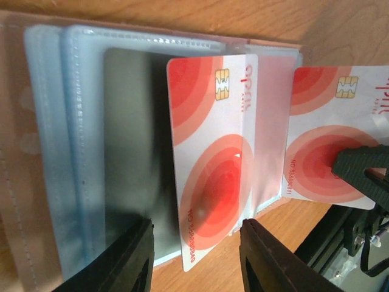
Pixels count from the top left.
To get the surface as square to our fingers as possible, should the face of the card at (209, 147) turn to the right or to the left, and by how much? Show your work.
Normal (right, down, forward): (0.69, 0.22, -0.68)
Fingers: (0.00, -0.42, 0.91)
Result: Turn it left by 44 deg
